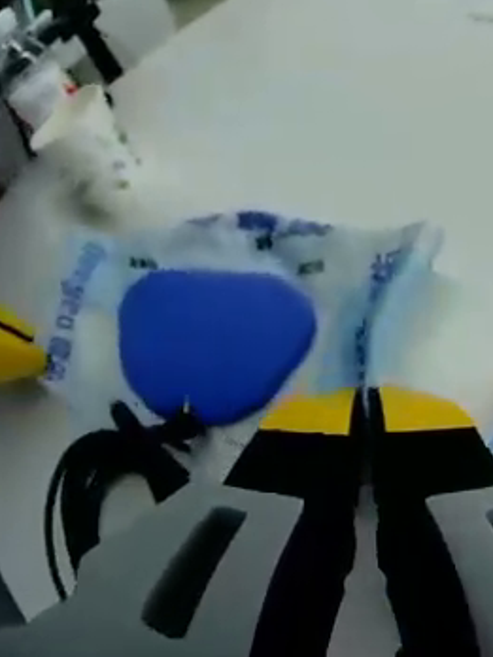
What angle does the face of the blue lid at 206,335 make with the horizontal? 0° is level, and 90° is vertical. 1°.
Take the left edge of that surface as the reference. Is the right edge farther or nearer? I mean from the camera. Nearer.
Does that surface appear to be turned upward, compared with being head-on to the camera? Yep.
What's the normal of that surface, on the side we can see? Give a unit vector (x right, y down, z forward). (-0.45, -0.42, -0.79)
